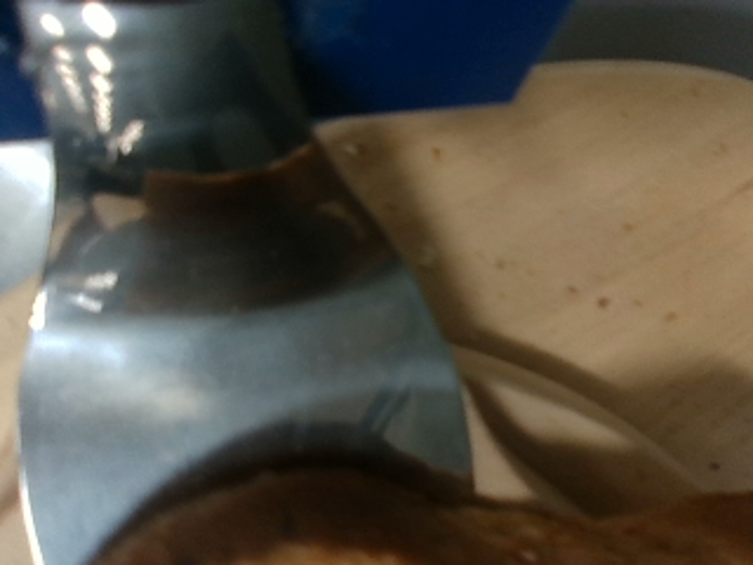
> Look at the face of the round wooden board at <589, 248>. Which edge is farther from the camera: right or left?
the right edge
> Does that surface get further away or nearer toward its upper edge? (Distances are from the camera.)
nearer
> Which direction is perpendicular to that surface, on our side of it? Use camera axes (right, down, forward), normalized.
x=0.16, y=0.23, z=-0.96
